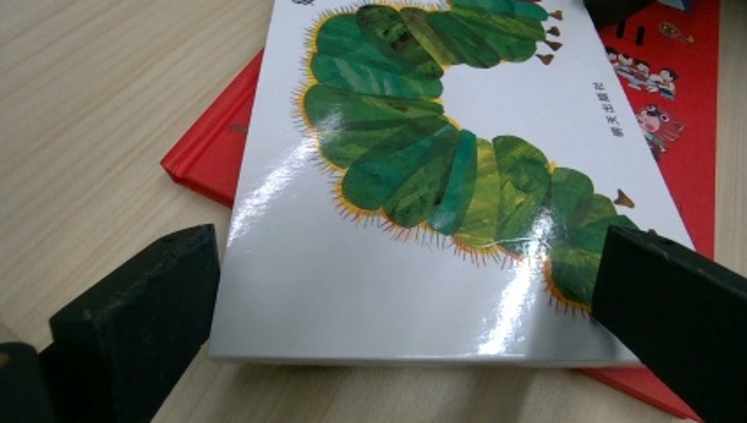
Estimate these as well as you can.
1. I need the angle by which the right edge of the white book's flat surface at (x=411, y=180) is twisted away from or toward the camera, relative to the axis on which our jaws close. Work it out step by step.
Normal (right, down, forward): [0.08, -0.47, -0.88]
Line between the fingertips: [1.00, 0.00, 0.00]
Result: 5 degrees away from the camera
